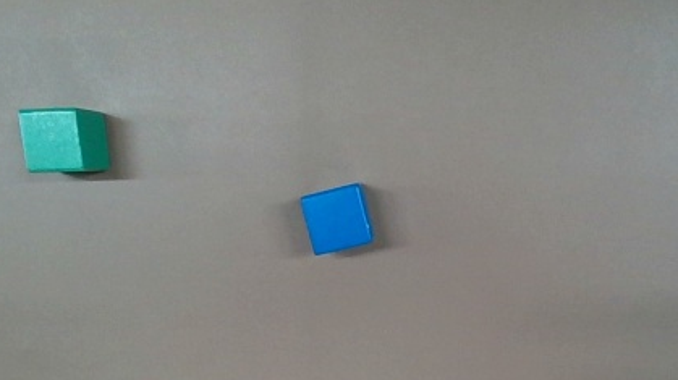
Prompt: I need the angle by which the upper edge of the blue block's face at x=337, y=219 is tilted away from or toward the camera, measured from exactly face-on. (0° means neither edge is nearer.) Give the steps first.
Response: Normal (right, down, forward): [-0.13, 0.03, -0.99]
Result: toward by 4 deg

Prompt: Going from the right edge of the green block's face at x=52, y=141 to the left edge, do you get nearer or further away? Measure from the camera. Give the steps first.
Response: Normal (right, down, forward): [-0.10, 0.02, -0.99]
Result: further away

